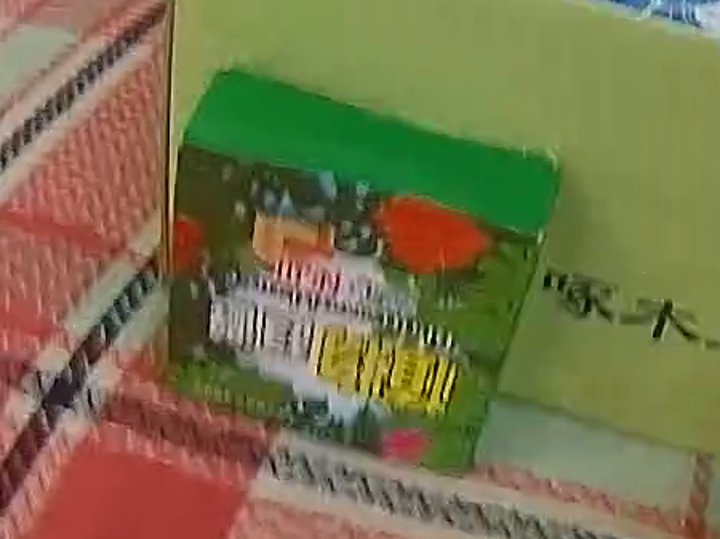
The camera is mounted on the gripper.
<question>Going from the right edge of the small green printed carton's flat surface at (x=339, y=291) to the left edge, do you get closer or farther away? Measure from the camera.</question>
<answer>Farther away.</answer>
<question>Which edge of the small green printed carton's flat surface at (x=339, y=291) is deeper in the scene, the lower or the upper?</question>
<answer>Lower.</answer>
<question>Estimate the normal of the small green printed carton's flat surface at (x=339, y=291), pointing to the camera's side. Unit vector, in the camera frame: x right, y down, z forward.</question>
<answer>(-0.24, 0.62, -0.74)</answer>
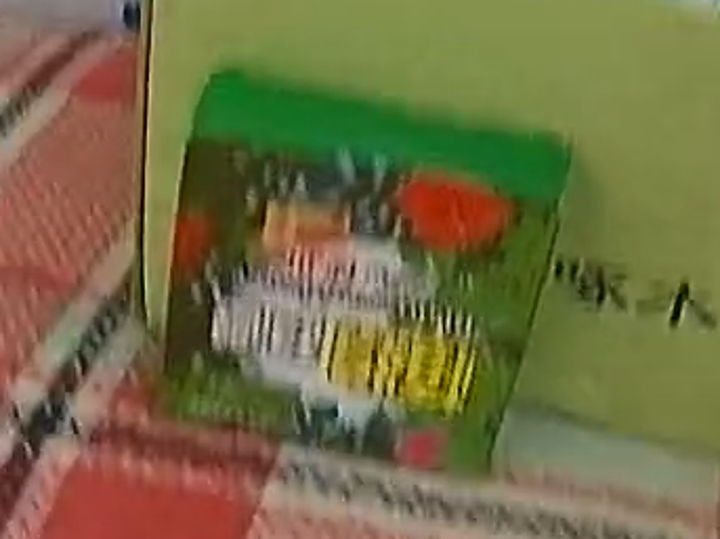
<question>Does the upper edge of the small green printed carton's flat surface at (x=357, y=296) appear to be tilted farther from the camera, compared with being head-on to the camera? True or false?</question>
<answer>False.</answer>
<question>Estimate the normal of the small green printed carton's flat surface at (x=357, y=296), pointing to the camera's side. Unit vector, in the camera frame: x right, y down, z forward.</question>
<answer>(-0.13, 0.55, -0.82)</answer>
